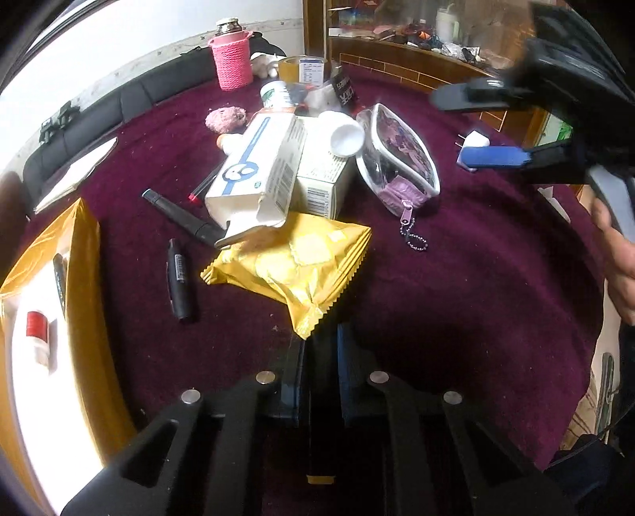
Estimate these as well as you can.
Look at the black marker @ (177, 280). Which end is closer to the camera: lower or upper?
lower
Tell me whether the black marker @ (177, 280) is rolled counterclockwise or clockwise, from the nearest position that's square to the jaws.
CCW
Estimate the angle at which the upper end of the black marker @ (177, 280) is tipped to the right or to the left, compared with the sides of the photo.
left by 6 degrees
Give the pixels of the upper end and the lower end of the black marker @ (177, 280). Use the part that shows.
(174, 238) and (183, 321)
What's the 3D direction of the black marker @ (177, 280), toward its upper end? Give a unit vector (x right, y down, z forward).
[-0.41, -0.75, 0.52]
